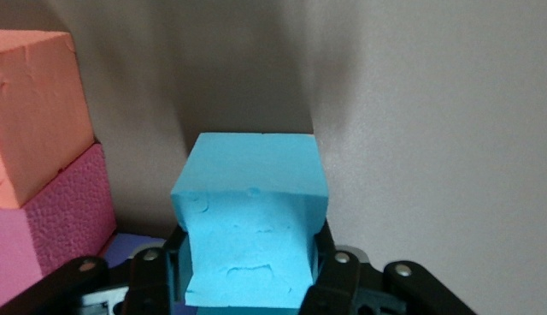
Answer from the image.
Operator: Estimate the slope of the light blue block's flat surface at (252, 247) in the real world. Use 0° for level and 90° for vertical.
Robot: 3 degrees.
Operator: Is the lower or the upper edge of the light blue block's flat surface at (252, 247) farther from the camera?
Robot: The lower edge.
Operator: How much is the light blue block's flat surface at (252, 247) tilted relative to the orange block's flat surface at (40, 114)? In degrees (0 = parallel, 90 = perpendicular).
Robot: 87 degrees.
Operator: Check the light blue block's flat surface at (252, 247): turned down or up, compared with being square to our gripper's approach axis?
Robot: Down.
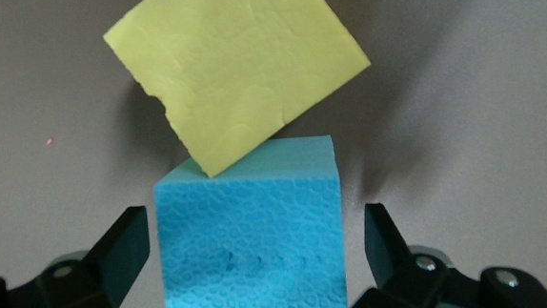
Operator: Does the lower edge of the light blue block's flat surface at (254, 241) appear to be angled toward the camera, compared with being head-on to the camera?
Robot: No.
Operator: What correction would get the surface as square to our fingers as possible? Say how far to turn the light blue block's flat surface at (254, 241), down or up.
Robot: Turn it down by 4 degrees.
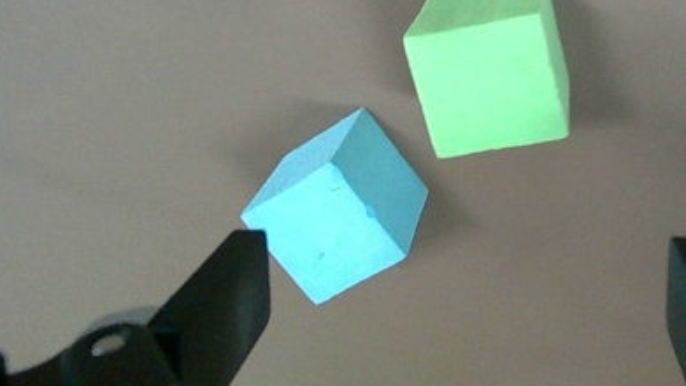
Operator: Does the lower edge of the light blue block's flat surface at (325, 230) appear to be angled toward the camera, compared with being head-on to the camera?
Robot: No.
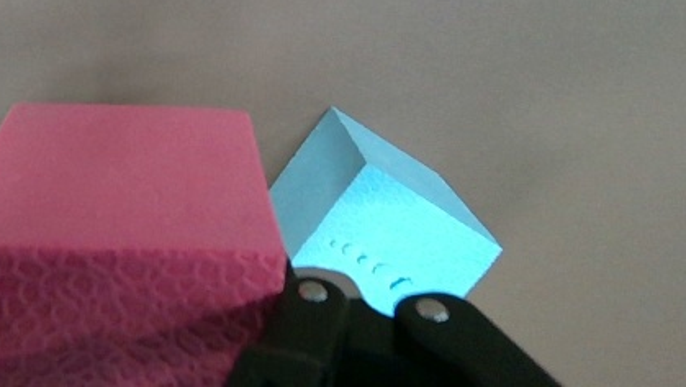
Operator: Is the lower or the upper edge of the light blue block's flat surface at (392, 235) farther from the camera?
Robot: The lower edge.
